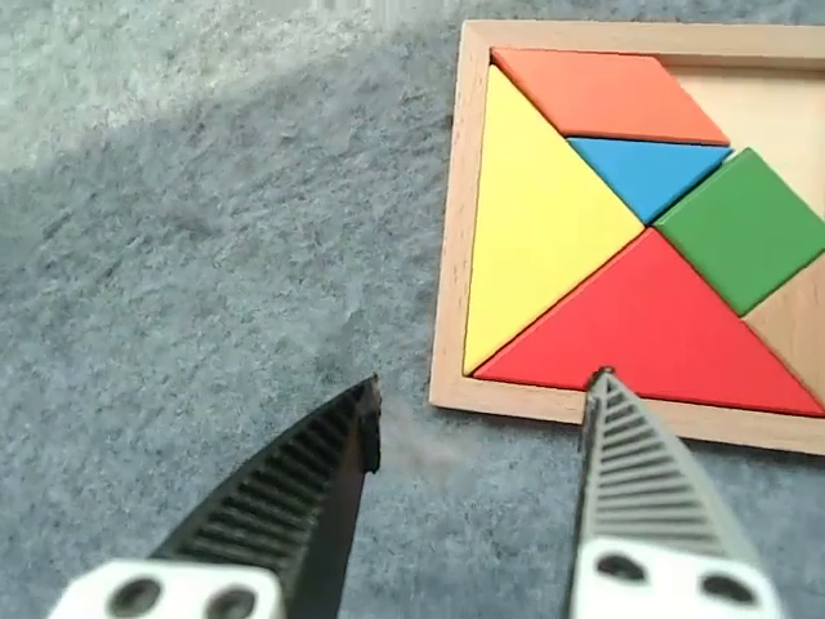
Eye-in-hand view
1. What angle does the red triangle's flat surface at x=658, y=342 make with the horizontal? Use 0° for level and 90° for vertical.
2 degrees
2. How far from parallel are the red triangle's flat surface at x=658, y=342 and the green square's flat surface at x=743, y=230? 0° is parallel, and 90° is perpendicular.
1 degree
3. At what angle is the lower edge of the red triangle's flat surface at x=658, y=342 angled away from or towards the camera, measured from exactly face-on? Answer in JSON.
{"direction": "towards", "degrees": 1}
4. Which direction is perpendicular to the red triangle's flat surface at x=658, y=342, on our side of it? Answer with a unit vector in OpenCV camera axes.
(-0.12, -0.07, -0.99)
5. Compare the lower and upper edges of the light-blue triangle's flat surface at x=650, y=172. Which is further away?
Upper
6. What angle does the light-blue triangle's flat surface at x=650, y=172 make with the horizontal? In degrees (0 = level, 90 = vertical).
1 degree
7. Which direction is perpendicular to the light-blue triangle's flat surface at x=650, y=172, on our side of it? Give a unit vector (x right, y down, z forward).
(-0.12, -0.10, -0.99)
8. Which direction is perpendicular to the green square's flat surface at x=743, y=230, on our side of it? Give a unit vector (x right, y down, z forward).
(-0.13, -0.09, -0.99)
